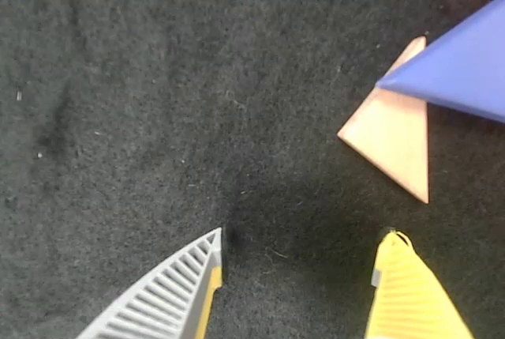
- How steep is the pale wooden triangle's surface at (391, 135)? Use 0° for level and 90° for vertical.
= 4 degrees
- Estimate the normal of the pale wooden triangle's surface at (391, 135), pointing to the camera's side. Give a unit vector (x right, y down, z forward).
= (-0.01, 0.18, -0.98)
